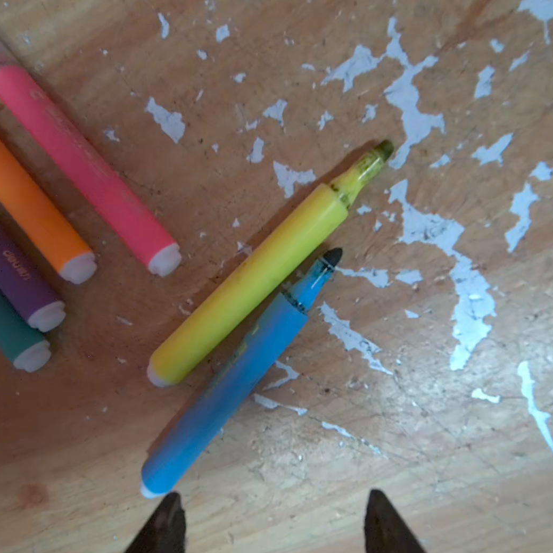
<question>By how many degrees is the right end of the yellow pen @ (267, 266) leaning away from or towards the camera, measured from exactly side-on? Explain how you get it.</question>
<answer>Ends: right (391, 142); left (151, 381)
Axis, left to right (right, down, forward): x=0.73, y=-0.67, z=-0.12
Result: 8° towards</answer>
